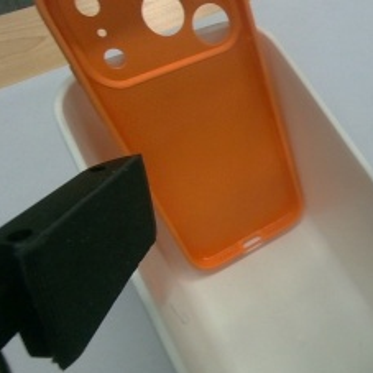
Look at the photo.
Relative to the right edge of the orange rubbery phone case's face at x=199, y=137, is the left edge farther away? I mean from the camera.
no
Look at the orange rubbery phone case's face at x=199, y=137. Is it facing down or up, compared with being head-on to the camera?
down
